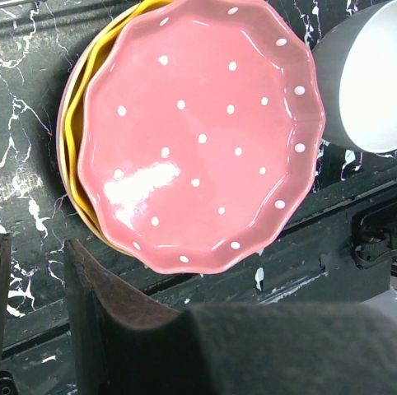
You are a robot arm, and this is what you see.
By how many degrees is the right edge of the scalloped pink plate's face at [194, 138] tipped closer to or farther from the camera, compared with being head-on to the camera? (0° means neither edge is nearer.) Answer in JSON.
{"direction": "farther", "degrees": 36}
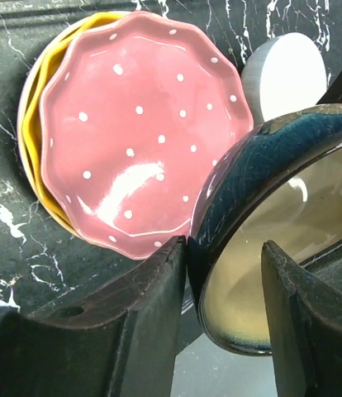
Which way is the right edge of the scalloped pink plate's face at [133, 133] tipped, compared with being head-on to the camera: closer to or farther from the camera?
Farther.
